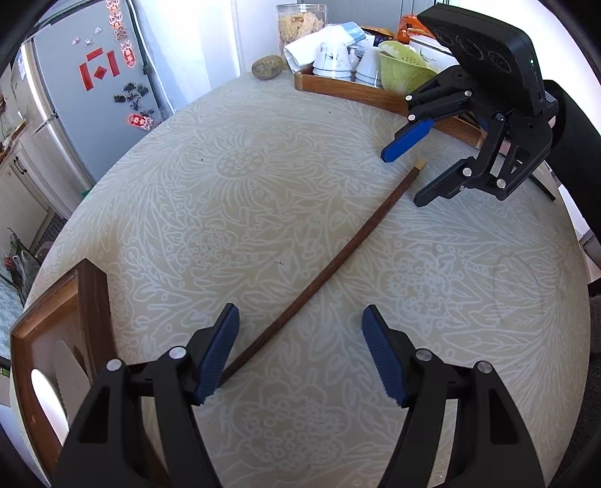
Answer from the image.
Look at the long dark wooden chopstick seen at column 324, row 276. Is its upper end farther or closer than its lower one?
farther

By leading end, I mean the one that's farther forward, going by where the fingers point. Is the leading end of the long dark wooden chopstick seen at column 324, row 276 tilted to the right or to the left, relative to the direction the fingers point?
to the right

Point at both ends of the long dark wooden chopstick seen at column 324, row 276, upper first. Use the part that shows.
column 423, row 161 and column 216, row 383

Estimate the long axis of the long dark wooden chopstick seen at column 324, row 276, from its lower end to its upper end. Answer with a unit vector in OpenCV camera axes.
(0.67, -0.64, 0.38)

